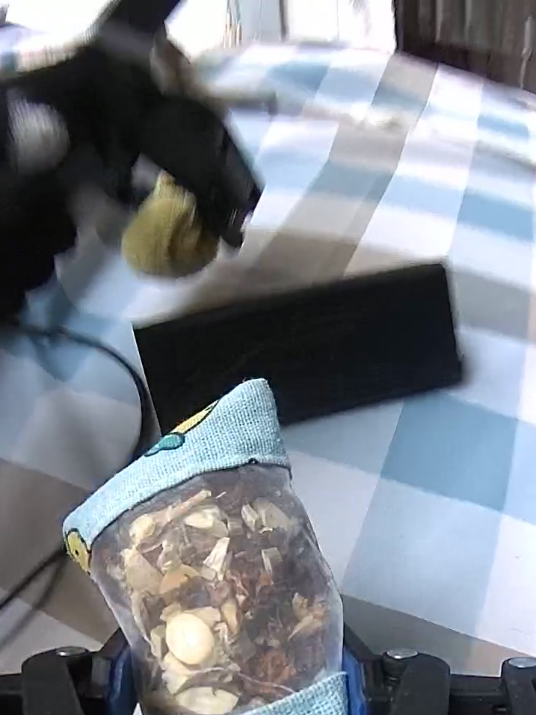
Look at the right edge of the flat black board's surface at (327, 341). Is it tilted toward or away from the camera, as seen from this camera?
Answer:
Away
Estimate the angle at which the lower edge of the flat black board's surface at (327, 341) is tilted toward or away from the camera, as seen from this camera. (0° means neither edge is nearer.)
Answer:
Away by 5°
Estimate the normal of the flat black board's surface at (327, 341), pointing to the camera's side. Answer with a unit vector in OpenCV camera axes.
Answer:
[0.19, 0.11, -0.98]
